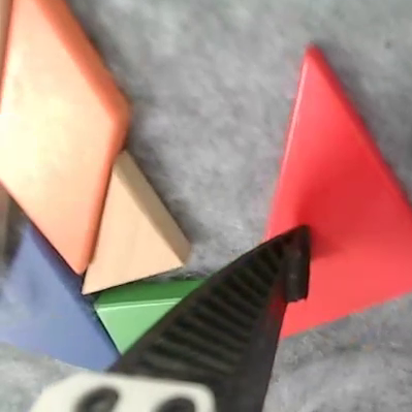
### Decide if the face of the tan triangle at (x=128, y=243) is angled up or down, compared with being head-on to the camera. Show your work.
Normal (right, down, forward): (-0.31, 0.57, -0.76)
Result: down

